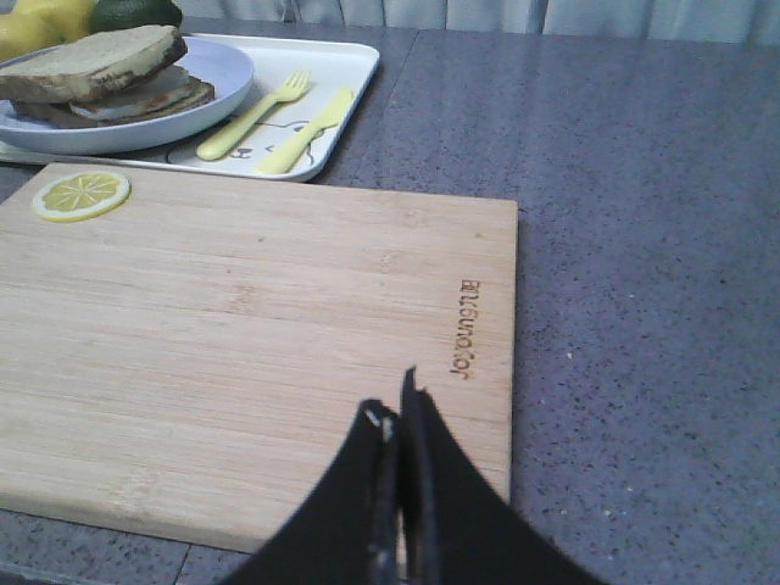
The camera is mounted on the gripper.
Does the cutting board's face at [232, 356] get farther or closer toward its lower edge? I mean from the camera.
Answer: Closer
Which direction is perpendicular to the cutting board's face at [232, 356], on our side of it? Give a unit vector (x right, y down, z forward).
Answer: x=-0.01, y=-0.74, z=-0.67
